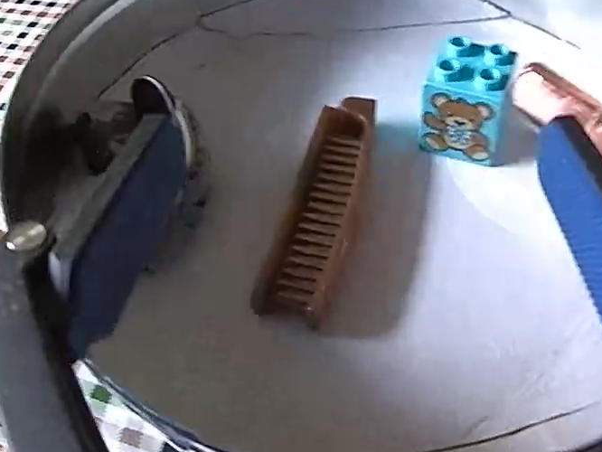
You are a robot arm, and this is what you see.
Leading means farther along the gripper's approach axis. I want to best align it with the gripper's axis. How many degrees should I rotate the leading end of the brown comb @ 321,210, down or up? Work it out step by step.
Ends: upper 356,95; lower 285,323
Axis, lower to upper (right, down, forward): (0.27, -0.81, 0.52)
Fingers: (0.08, -0.66, 0.75)
Result: turn it down by 16 degrees

